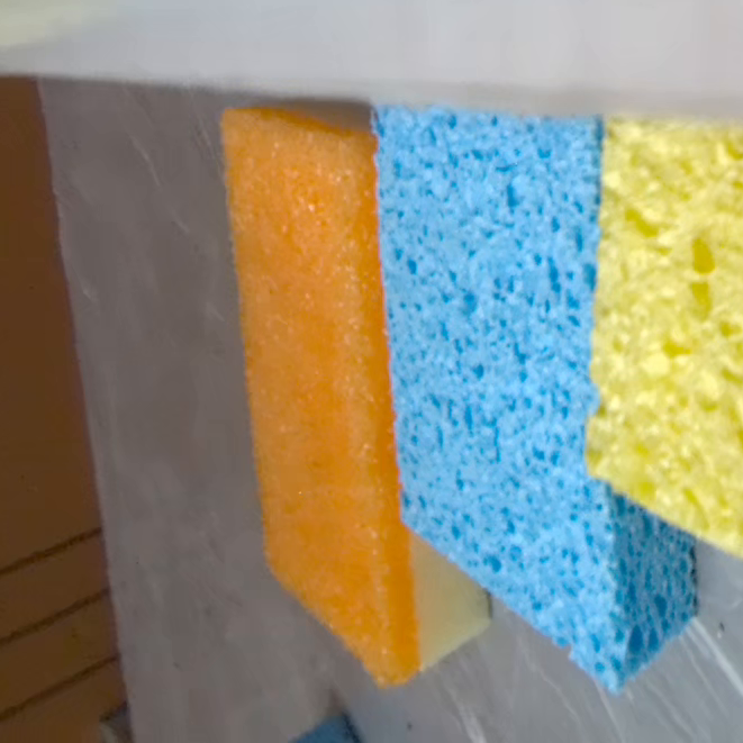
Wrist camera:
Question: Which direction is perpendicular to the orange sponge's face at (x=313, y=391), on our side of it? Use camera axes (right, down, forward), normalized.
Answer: x=-0.90, y=0.29, z=-0.32

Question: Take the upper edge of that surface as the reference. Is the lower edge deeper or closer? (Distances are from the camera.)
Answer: Deeper

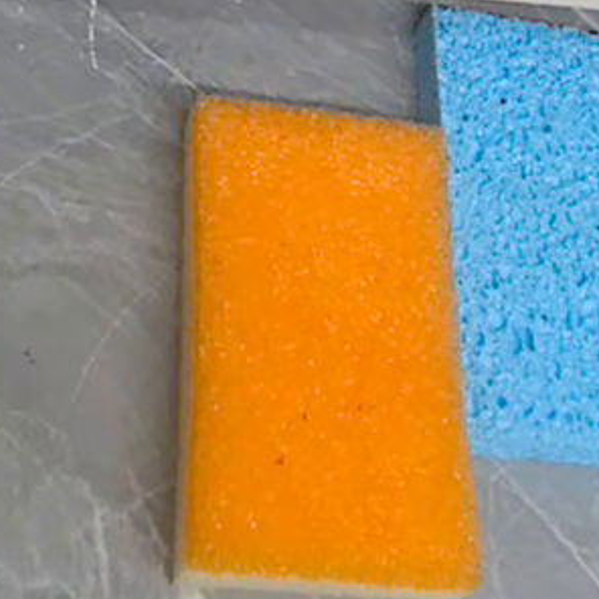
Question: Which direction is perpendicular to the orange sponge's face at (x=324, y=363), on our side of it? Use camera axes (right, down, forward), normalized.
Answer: x=0.29, y=-0.37, z=-0.88

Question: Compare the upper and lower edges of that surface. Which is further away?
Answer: Upper

